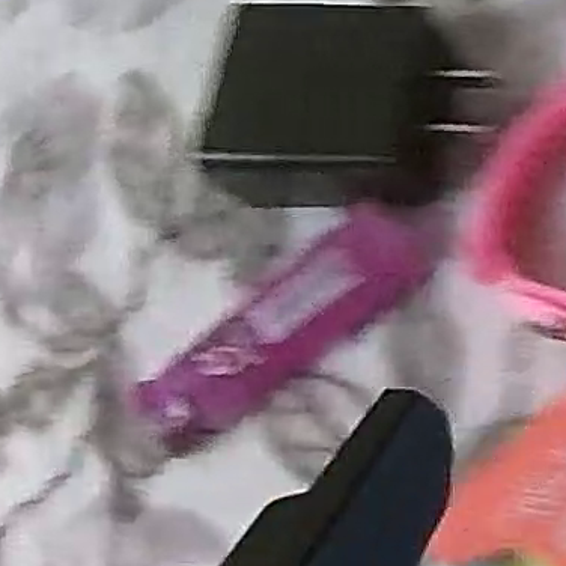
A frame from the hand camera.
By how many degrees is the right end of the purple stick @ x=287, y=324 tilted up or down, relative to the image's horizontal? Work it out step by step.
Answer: Ends: right x=426, y=215; left x=153, y=436
Result: 39 deg up
